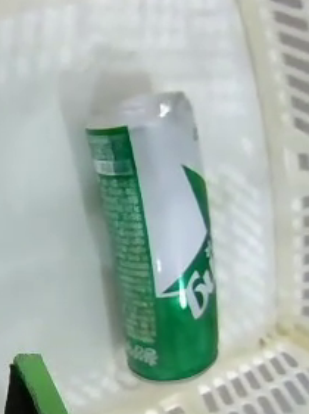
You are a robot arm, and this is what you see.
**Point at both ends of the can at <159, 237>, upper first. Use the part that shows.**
<132, 97> and <173, 379>

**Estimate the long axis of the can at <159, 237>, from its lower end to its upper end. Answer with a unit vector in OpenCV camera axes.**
x=-0.16, y=-0.94, z=-0.28

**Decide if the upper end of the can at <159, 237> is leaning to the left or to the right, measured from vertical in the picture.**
Left

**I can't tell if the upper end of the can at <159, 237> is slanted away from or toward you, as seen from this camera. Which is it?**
Toward

